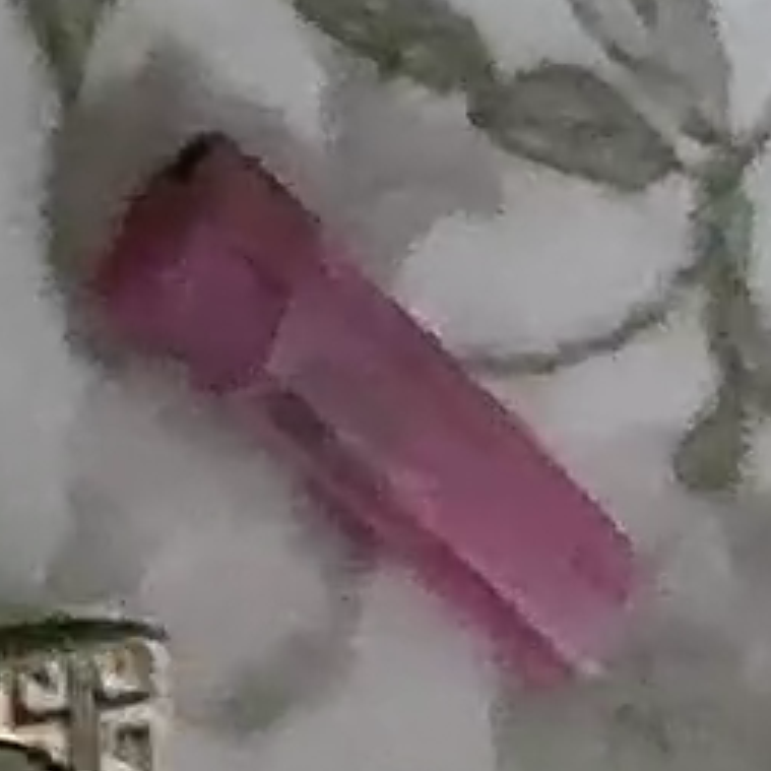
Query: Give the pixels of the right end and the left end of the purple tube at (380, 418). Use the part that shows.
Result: (613, 644) and (137, 196)
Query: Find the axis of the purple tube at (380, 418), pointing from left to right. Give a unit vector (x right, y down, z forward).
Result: x=0.57, y=0.51, z=0.64
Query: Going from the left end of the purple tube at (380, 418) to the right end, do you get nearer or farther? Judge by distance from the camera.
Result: farther
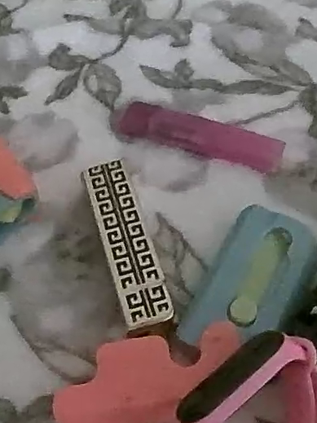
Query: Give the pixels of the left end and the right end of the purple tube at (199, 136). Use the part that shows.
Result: (115, 115) and (282, 160)
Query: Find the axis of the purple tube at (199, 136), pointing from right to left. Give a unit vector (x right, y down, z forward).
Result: x=-0.95, y=-0.27, z=0.15
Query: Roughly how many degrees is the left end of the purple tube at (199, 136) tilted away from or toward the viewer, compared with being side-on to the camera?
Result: away from the viewer by 7°
